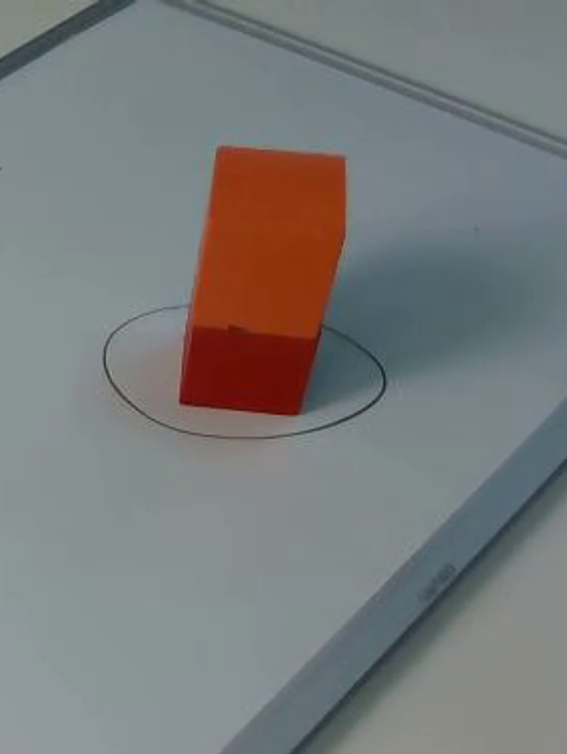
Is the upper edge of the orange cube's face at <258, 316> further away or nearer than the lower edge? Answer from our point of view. Nearer.
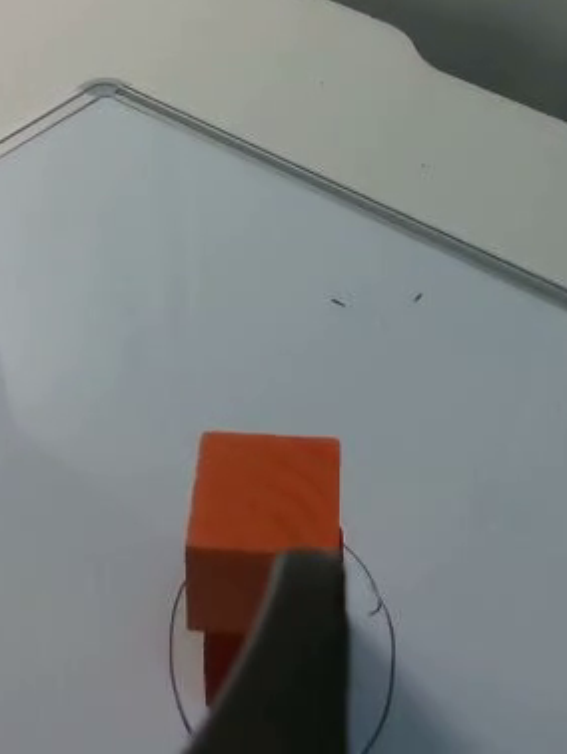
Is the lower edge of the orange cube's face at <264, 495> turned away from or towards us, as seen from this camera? Towards.
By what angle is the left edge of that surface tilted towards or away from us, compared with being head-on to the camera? Away by 1 deg.
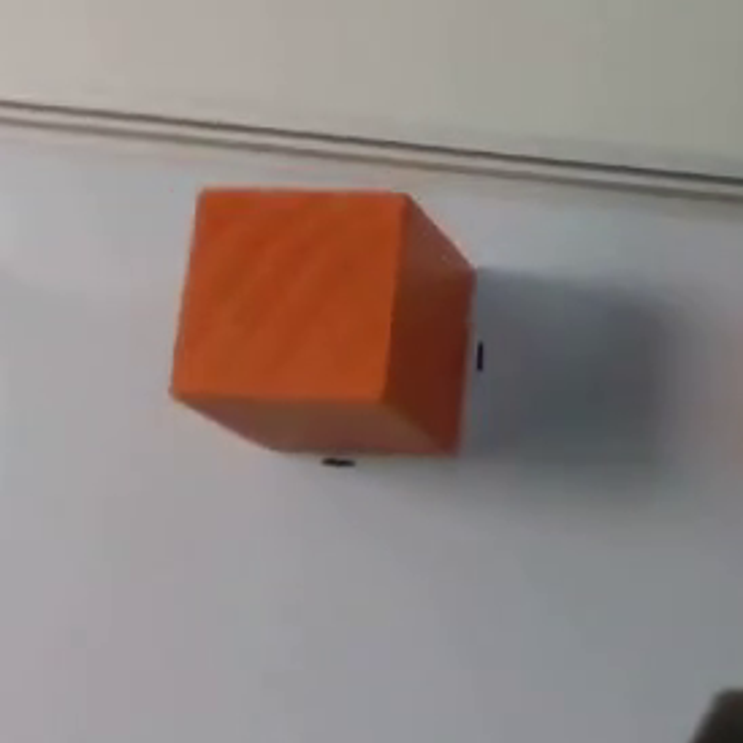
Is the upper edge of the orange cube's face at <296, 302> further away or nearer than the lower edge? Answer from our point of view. Further away.
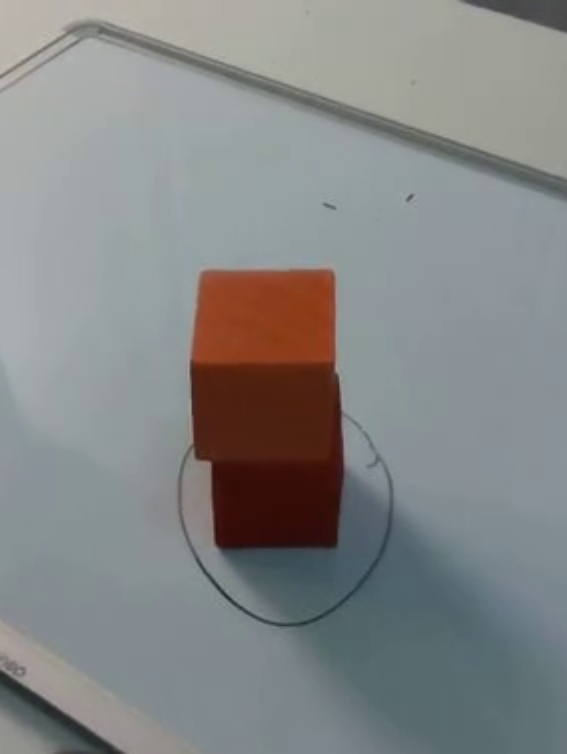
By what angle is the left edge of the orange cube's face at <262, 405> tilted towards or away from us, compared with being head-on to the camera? Away by 3 deg.
